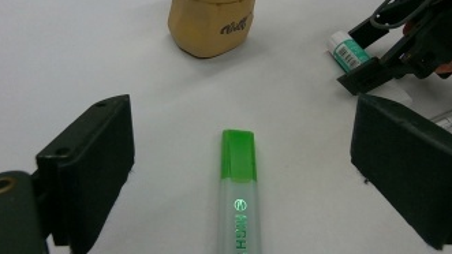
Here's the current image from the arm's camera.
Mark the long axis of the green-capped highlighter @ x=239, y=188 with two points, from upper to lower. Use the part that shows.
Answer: x=238, y=130 and x=239, y=253
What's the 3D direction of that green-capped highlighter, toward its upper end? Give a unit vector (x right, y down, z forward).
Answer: x=0.02, y=-0.80, z=0.59
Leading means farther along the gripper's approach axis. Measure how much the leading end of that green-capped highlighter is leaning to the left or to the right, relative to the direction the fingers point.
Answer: right by 2 degrees
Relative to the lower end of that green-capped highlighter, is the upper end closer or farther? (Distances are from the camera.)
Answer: farther
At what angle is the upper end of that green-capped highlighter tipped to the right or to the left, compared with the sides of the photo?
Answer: left by 1 degree
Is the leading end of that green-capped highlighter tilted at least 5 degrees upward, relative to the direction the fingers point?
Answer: yes
